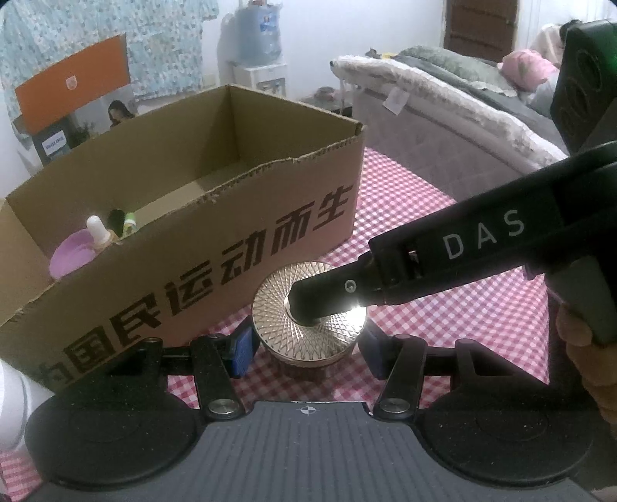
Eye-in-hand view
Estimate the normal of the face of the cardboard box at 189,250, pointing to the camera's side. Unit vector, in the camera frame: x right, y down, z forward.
(0.64, 0.58, -0.51)
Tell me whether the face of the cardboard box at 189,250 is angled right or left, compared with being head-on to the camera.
right
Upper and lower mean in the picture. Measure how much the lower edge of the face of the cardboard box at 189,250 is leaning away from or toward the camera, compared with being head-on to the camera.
38 degrees away
